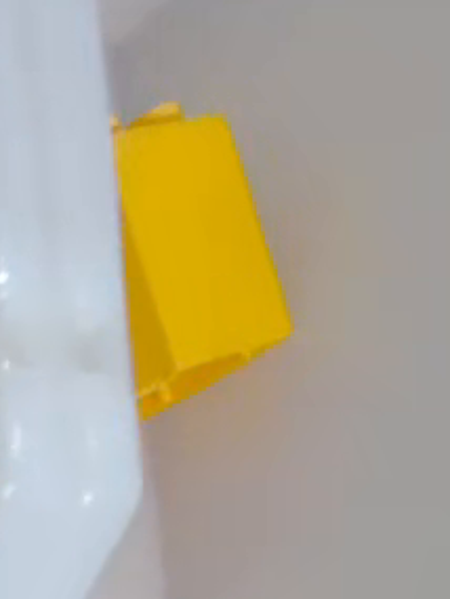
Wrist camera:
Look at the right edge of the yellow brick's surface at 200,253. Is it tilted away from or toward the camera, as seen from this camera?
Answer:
Away.
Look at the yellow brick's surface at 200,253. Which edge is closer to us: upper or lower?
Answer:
Lower.
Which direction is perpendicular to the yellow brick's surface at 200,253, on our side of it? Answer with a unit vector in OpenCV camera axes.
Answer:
(0.70, -0.40, -0.58)
